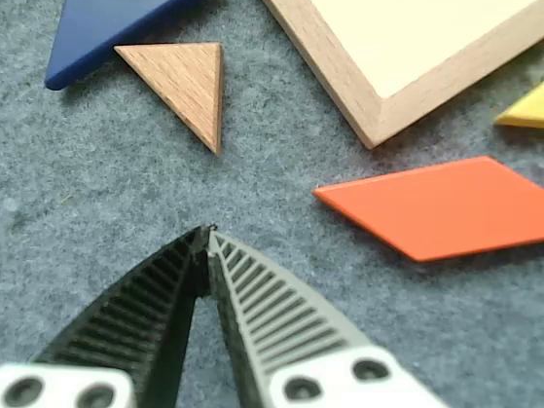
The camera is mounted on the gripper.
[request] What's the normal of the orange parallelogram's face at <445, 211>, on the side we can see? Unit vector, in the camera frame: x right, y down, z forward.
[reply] x=-0.06, y=-0.03, z=-1.00
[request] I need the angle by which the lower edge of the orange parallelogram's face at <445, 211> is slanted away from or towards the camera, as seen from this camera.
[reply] 1 deg towards
